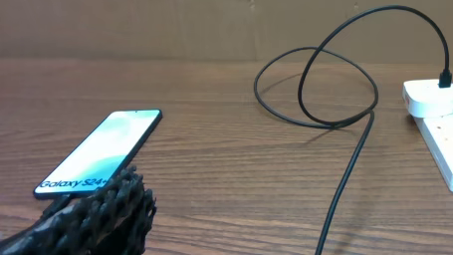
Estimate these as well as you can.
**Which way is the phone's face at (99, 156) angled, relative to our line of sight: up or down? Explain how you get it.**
Normal (right, down, forward): x=-0.17, y=-0.82, z=-0.55
Result: Up.

